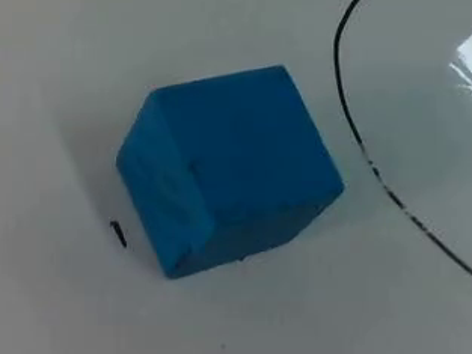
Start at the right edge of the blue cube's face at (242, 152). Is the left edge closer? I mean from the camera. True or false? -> true
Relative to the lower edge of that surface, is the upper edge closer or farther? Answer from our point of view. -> farther
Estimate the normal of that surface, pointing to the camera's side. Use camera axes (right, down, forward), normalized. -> x=0.31, y=-0.43, z=-0.85
